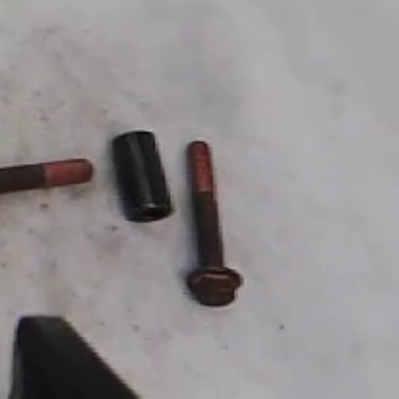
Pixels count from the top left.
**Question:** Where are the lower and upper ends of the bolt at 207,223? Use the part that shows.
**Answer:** 218,307 and 196,141

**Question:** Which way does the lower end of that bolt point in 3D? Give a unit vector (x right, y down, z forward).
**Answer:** [0.08, 0.82, -0.56]

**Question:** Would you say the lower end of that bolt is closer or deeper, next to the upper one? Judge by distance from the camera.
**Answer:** Closer.

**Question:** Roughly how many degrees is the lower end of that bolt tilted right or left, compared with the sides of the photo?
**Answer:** 8° right.

